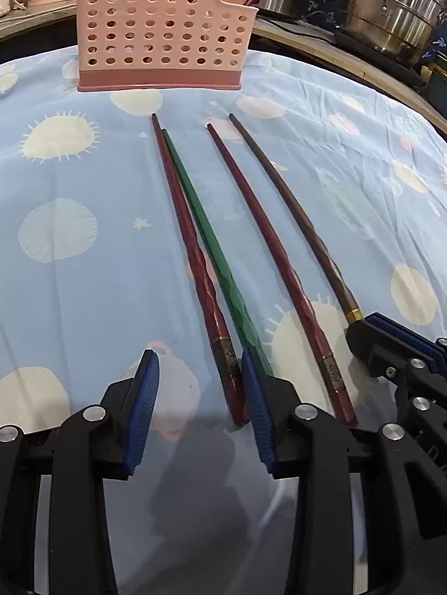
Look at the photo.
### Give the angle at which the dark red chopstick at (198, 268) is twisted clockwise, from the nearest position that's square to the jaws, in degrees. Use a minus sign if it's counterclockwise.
-19

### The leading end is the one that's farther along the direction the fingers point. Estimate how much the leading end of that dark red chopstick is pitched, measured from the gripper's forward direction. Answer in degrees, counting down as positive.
-45

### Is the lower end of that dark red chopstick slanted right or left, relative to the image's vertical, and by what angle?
right by 16 deg

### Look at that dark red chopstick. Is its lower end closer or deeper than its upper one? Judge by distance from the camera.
closer

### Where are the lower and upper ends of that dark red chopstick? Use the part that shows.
(243, 423) and (153, 114)

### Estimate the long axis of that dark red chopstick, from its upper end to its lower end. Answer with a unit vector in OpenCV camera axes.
[0.28, 0.87, -0.40]

